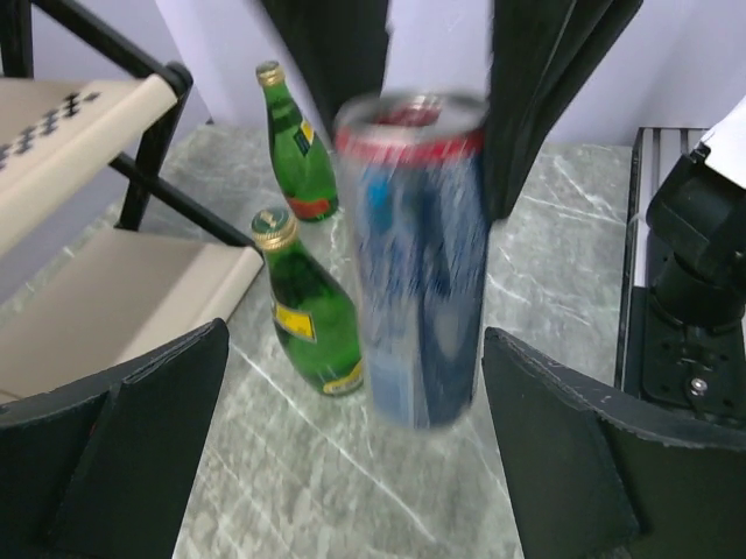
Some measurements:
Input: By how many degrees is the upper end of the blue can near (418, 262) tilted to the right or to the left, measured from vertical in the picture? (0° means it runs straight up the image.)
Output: left by 3°
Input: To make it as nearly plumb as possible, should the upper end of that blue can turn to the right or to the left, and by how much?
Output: turn it left by 5°
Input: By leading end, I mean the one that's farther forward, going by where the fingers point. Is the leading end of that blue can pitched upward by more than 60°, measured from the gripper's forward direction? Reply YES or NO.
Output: YES
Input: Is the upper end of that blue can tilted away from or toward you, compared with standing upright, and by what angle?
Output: away by 13°
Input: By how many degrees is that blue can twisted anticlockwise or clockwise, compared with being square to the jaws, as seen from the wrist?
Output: anticlockwise by 7°
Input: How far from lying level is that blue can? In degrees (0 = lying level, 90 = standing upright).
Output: 76°
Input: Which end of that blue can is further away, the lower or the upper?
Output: lower
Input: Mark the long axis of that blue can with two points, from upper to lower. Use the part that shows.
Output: (407, 93) and (428, 428)
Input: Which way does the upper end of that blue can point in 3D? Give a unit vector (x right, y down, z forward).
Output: (-0.11, -0.82, -0.56)
